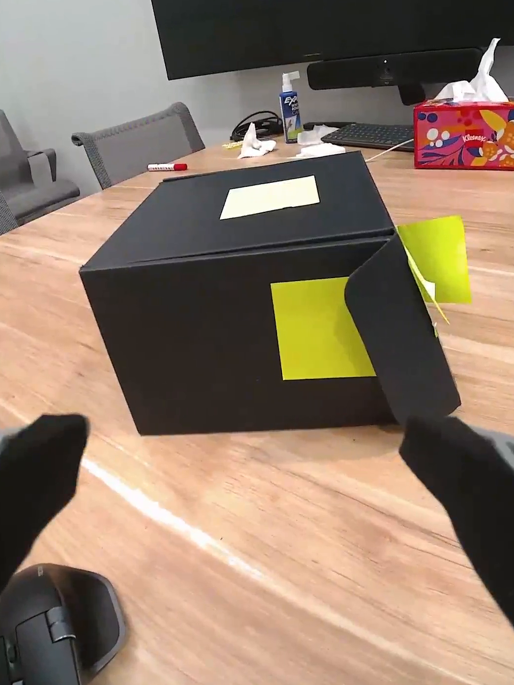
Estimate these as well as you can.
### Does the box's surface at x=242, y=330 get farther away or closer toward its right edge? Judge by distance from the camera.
closer

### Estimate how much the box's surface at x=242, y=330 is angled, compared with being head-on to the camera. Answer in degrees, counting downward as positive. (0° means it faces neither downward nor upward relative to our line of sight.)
34

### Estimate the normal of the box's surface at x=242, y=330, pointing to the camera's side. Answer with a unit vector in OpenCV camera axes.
[-0.09, 0.57, -0.82]

